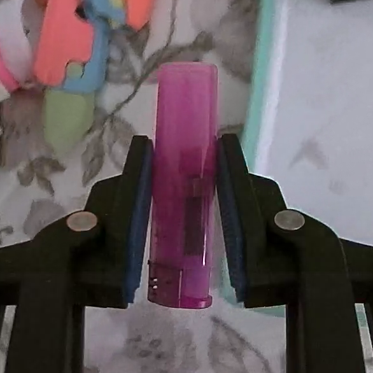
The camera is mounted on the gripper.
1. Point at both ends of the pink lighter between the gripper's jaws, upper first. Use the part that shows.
(189, 62) and (177, 307)
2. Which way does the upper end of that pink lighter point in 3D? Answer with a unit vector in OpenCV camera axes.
(0.04, -1.00, -0.01)
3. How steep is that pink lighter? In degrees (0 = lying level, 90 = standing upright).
6°
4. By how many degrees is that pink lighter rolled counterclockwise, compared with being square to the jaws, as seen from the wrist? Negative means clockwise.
-3
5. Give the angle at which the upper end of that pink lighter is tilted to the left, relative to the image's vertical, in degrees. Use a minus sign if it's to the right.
-3
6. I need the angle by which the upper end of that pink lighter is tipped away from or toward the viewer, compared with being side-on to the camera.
0°
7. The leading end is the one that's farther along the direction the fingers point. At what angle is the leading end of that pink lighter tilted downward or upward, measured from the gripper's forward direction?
55° up
